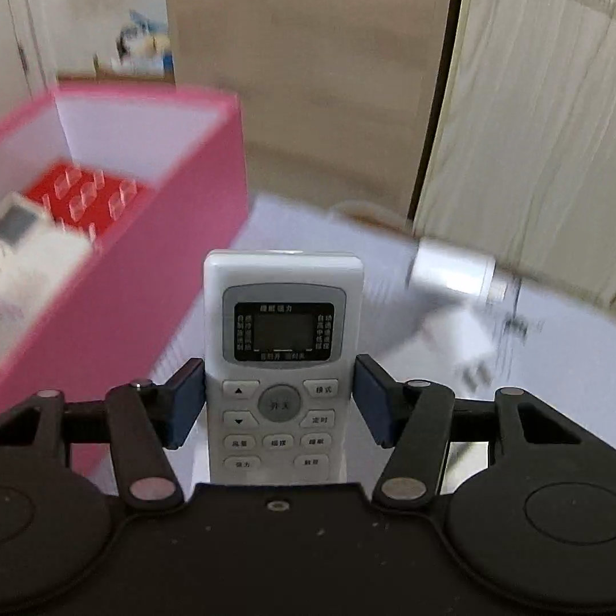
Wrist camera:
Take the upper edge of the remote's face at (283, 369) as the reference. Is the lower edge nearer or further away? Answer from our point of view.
Further away
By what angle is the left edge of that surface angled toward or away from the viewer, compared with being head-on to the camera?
5° toward the viewer
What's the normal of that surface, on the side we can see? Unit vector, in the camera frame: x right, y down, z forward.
[0.14, 0.24, -0.96]
